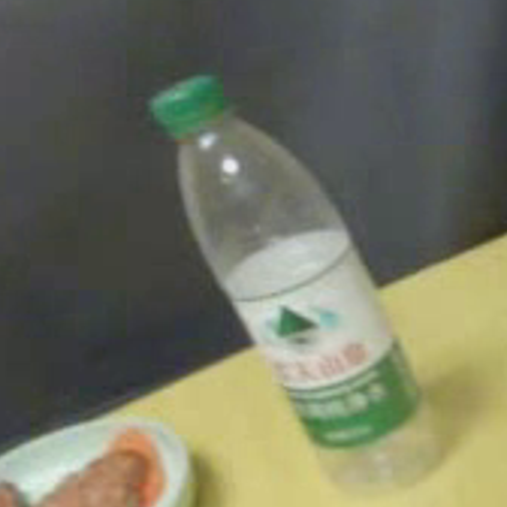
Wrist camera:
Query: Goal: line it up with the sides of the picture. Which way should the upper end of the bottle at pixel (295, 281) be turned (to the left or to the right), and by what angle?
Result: Turn it right by 28 degrees.
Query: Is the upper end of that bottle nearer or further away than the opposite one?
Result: Nearer.
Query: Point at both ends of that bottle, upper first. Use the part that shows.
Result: (179, 82) and (393, 487)
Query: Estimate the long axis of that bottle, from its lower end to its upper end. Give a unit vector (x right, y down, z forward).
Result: x=-0.42, y=-0.90, z=-0.14
